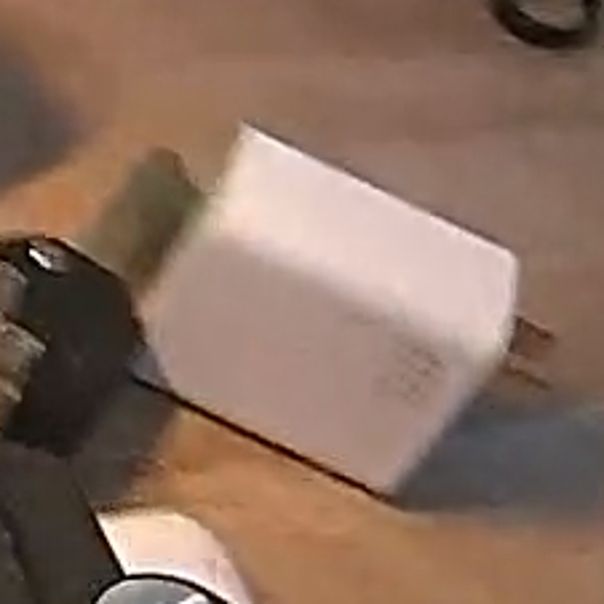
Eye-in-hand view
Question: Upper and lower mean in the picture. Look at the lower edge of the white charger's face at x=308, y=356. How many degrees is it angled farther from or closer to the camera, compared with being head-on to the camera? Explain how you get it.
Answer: Normal (right, down, forward): (-0.17, 0.63, -0.76)
Result: 42° farther from the camera

